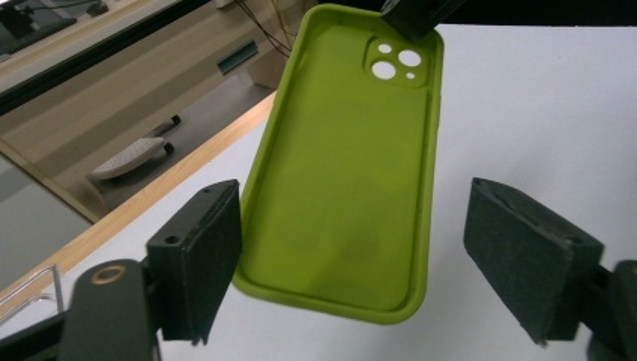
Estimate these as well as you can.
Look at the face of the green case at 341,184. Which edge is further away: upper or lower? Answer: the upper edge
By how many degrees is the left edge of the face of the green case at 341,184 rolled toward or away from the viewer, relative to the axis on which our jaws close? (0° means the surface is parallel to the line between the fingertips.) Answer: toward the viewer by 2 degrees
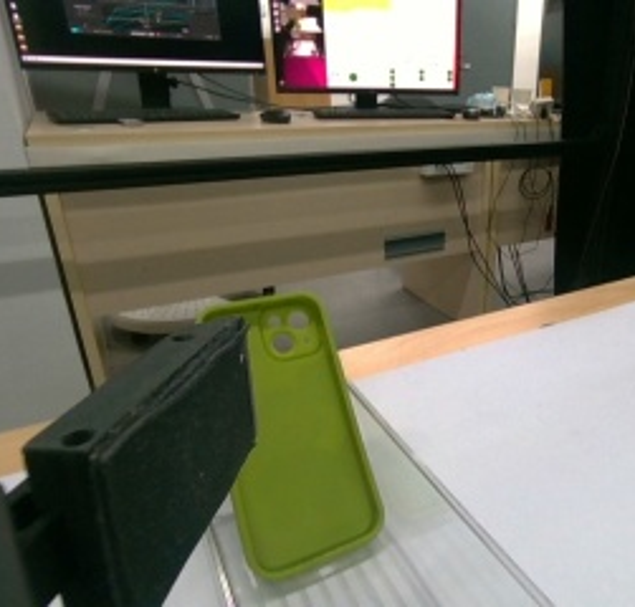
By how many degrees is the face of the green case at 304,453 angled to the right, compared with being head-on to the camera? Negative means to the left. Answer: 7
